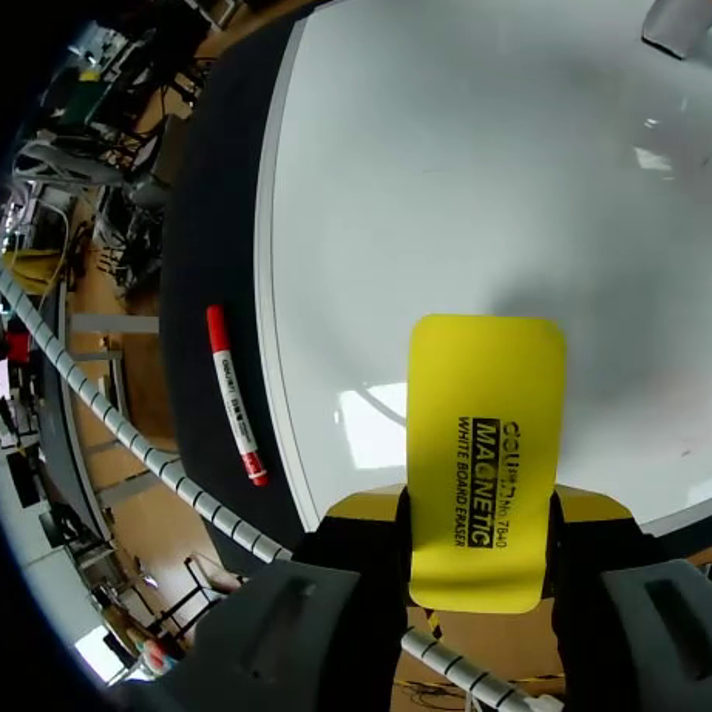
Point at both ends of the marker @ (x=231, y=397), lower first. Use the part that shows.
(x=261, y=485) and (x=214, y=305)

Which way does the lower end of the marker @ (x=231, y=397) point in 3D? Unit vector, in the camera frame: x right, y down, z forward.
[0.28, 0.96, -0.10]

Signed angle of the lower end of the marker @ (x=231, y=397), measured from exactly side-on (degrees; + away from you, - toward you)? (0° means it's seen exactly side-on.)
-5

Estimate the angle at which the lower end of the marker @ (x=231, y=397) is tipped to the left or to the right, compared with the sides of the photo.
right by 15°

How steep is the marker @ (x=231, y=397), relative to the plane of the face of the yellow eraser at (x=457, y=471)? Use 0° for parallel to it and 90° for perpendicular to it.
4°

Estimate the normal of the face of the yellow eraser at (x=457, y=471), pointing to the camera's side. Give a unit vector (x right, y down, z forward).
[-0.37, -0.06, -0.93]

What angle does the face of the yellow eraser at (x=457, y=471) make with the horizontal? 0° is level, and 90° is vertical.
7°

